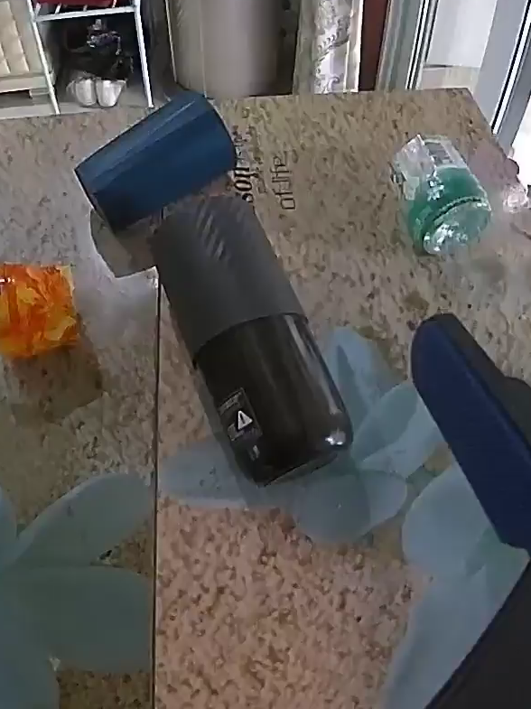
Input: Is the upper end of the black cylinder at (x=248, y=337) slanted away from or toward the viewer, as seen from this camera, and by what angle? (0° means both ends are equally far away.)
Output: Away from the viewer by 20°.
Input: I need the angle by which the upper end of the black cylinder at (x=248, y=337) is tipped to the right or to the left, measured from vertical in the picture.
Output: To the left by 21°.
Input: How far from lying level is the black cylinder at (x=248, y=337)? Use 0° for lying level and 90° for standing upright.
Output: 6°.
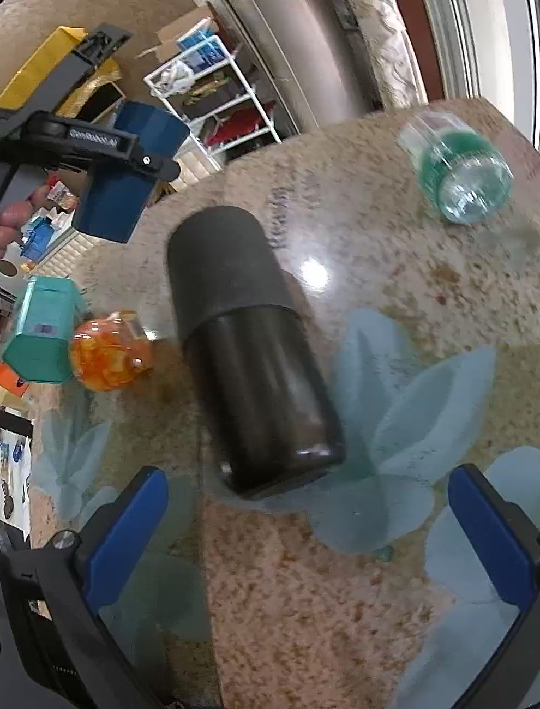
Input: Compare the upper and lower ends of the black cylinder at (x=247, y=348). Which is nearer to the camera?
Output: The lower end.
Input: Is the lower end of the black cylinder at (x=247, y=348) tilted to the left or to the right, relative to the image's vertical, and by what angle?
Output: To the right by 17°.
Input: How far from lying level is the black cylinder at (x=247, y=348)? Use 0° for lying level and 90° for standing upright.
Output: 6°.
